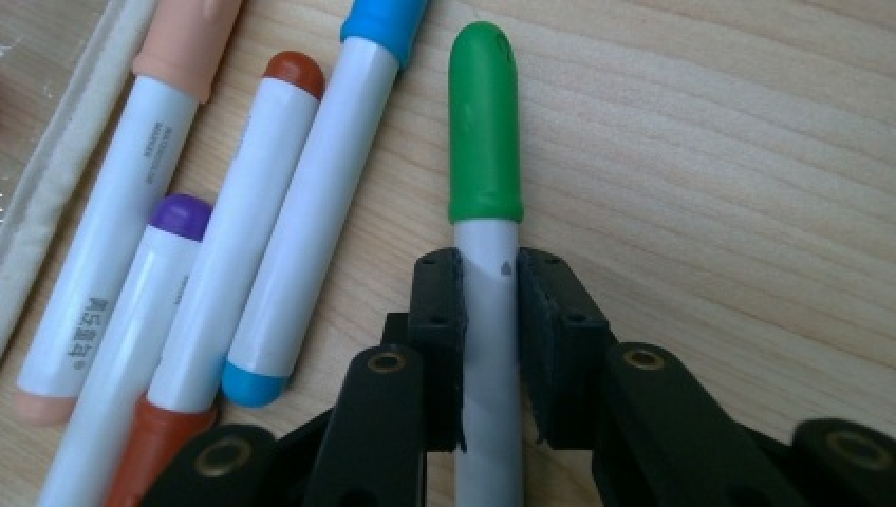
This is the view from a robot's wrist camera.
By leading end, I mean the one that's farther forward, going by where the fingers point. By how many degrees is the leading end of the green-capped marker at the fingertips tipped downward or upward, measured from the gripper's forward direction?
Up by 68 degrees
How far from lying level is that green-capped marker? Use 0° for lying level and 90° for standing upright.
1 degree
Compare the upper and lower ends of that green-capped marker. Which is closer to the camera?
Lower
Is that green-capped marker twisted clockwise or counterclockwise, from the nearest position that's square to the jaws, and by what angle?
0 degrees
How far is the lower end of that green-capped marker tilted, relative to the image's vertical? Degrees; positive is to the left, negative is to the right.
0
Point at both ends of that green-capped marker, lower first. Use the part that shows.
column 483, row 222 and column 482, row 21
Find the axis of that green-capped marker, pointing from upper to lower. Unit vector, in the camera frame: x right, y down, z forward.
x=0.00, y=1.00, z=-0.08
